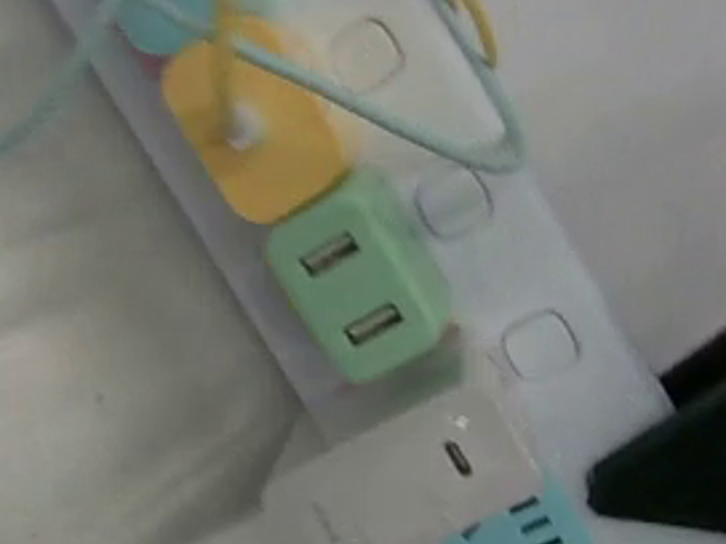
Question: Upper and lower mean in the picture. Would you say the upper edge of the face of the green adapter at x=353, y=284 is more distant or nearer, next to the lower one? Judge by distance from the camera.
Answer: Nearer.

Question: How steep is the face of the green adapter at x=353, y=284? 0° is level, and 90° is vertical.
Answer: 50°.

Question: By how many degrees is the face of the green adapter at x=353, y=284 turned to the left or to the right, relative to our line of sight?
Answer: 3° left.

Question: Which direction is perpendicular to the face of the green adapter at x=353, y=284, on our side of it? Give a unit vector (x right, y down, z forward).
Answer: [-0.05, 0.19, -0.98]

